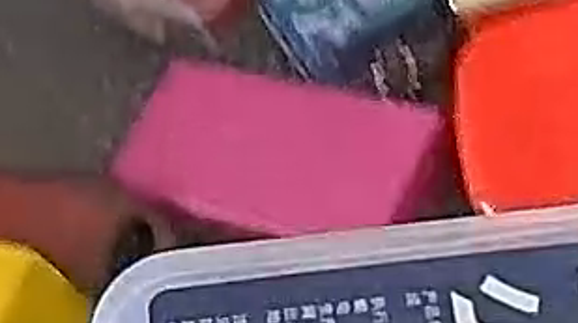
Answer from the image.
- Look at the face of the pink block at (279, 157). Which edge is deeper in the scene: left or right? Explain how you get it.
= Normal (right, down, forward): [-0.34, -0.54, -0.77]
Result: left
